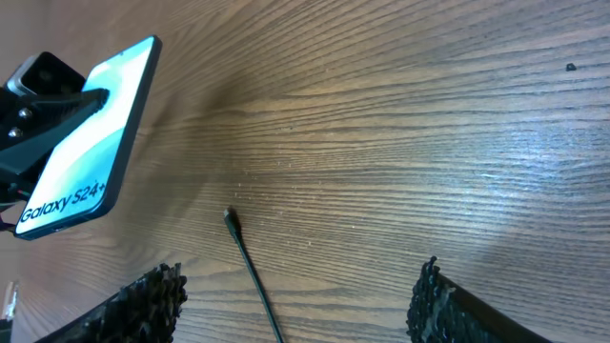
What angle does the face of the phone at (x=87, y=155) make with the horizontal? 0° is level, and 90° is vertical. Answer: 23°.
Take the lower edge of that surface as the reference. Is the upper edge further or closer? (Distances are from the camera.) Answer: Further.
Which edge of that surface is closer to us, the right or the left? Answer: Right.
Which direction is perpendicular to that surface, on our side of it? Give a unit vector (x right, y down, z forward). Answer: (-0.41, -0.45, -0.79)
